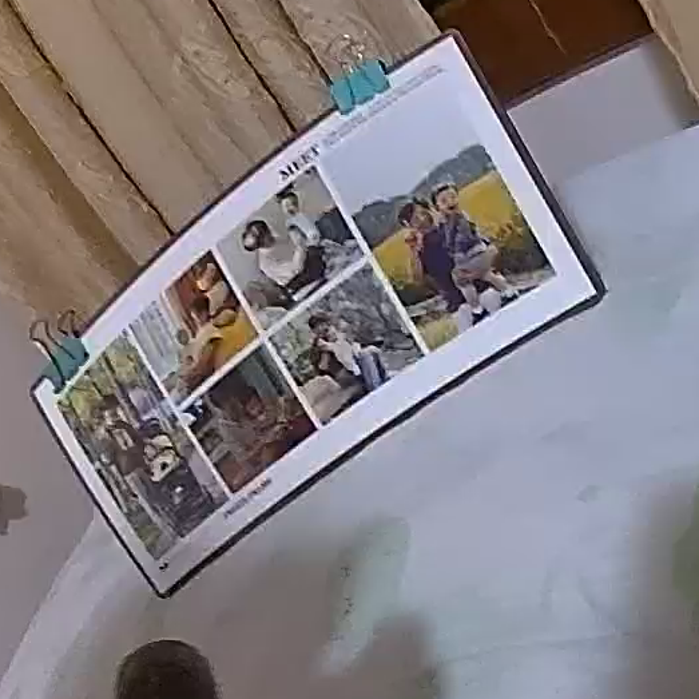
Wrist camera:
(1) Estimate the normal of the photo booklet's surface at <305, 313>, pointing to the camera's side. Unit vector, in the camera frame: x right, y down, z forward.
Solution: x=-0.33, y=0.16, z=-0.93
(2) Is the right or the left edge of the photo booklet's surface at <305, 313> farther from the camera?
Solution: left
